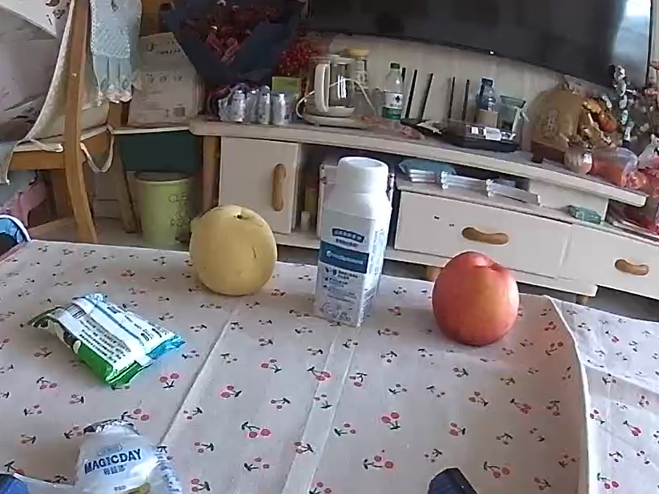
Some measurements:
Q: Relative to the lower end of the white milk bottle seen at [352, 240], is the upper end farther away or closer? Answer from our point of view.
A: Closer
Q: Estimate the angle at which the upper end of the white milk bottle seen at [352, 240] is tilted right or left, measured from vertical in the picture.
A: 6° right
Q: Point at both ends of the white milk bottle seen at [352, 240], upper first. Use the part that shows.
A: [361, 156] and [342, 324]
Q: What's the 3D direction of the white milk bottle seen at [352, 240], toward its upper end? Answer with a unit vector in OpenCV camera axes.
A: x=0.10, y=-0.95, z=-0.30
